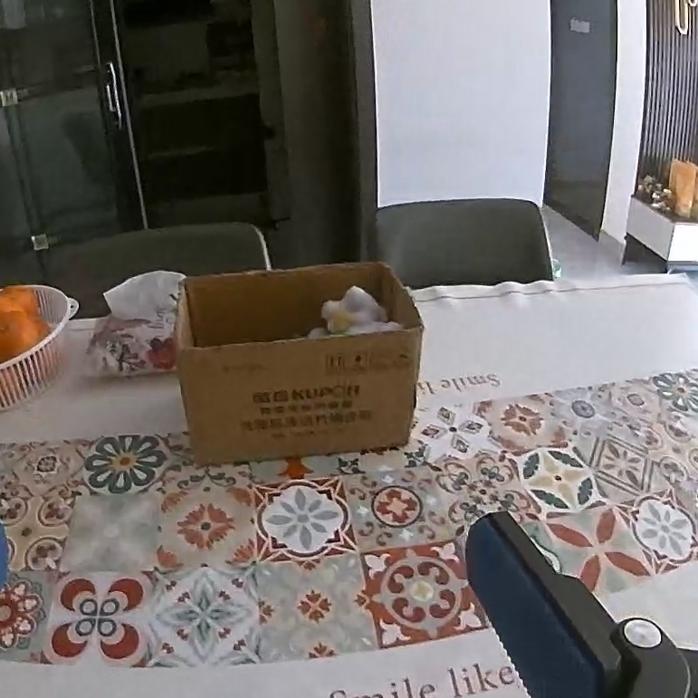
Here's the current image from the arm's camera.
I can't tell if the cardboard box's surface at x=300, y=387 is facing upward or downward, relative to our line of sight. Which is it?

downward

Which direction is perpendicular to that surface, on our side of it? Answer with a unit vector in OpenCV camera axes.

[0.18, 0.57, -0.80]

